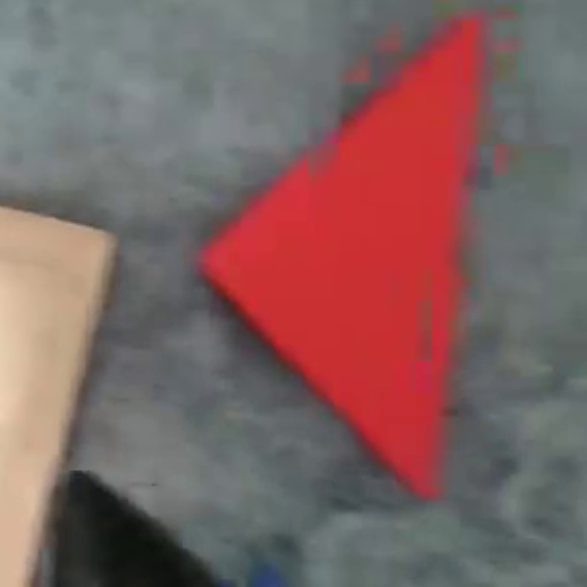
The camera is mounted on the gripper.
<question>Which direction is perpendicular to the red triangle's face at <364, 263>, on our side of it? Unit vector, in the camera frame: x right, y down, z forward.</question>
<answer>[0.36, 0.05, -0.93]</answer>
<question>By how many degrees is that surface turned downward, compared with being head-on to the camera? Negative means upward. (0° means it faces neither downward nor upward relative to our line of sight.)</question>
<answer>1</answer>
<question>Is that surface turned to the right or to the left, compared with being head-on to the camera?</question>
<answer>Right.</answer>
